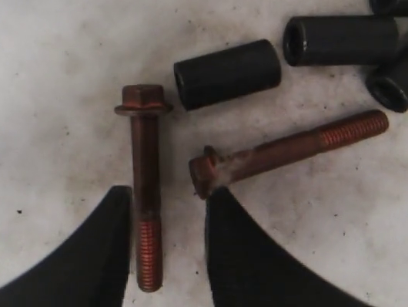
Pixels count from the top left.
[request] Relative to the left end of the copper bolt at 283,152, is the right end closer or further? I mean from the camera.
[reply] further
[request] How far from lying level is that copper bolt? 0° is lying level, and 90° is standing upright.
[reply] 6 degrees
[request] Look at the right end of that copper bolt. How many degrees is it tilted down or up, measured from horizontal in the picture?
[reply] up by 18 degrees
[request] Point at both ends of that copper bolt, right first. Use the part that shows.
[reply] 387,118 and 192,182
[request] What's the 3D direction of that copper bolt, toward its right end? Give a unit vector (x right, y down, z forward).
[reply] x=0.93, y=-0.30, z=0.22
